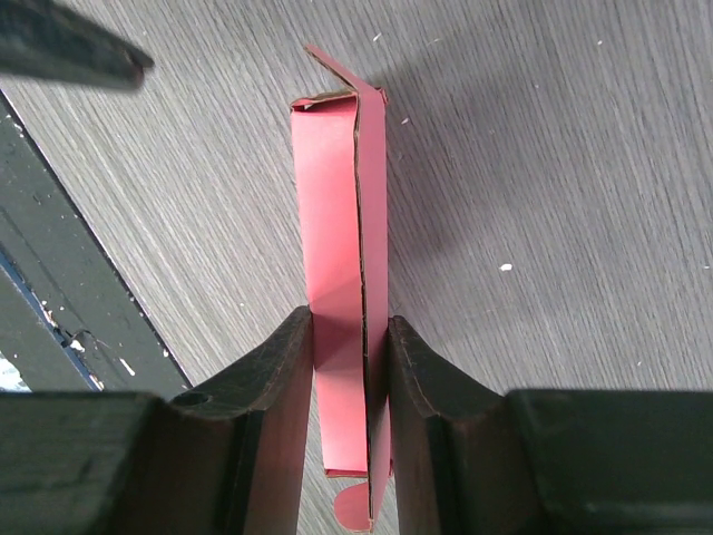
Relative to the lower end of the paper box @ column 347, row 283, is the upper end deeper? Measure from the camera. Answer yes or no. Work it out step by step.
Ends: upper column 337, row 46; lower column 357, row 530
Axis, lower to upper (right, down, forward): [-0.03, -0.94, -0.33]
Result: No
